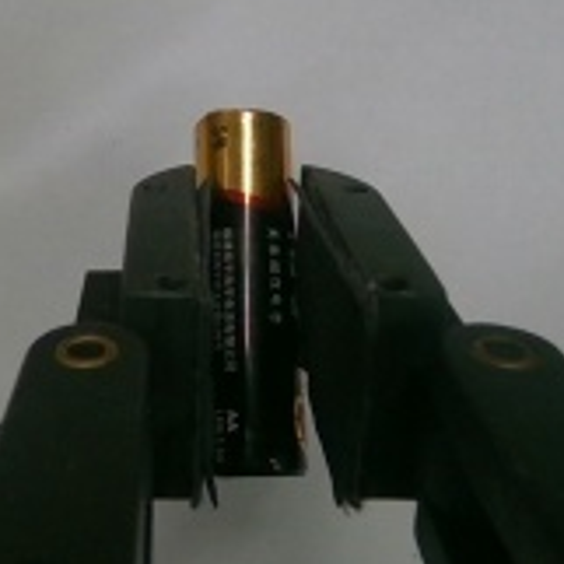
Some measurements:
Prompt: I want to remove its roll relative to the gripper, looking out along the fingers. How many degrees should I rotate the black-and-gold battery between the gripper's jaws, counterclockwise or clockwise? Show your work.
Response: Ends: upper (243,108); lower (259,475)
Axis, lower to upper (right, down, forward): x=-0.05, y=-0.96, z=0.26
Fingers: x=-0.13, y=-0.43, z=0.89
Result: turn it 1 deg CW

